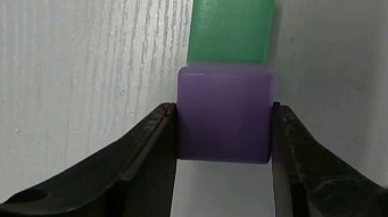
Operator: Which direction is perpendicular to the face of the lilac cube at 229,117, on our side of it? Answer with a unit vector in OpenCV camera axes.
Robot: [-0.13, 0.18, -0.98]
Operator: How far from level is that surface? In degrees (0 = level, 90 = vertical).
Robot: 4°
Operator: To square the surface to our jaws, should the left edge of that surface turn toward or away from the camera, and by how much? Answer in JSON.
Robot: {"turn": "toward", "degrees": 1}
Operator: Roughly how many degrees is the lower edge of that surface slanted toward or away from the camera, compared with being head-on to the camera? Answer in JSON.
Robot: {"direction": "away", "degrees": 12}
